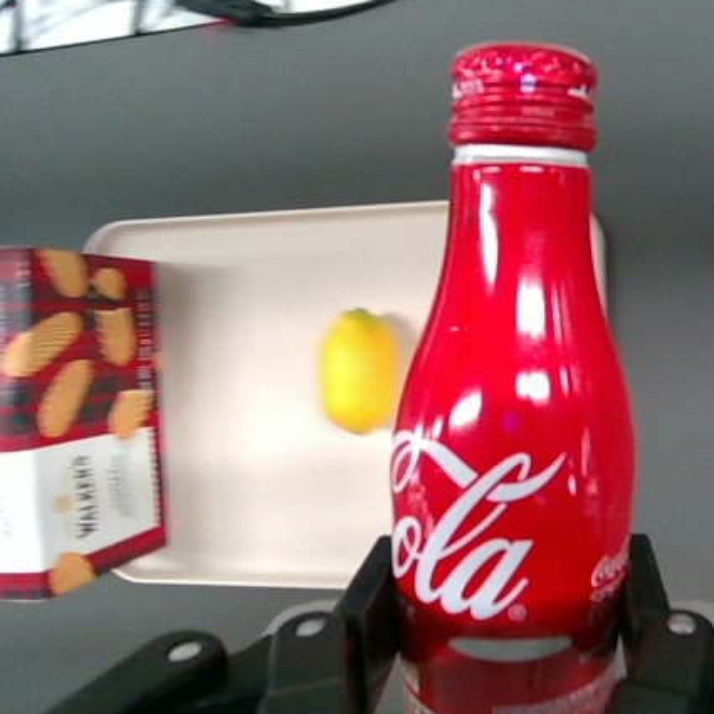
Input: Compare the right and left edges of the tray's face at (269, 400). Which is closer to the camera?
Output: the right edge
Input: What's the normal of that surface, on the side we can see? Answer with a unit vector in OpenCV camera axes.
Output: [-0.40, 0.02, -0.92]
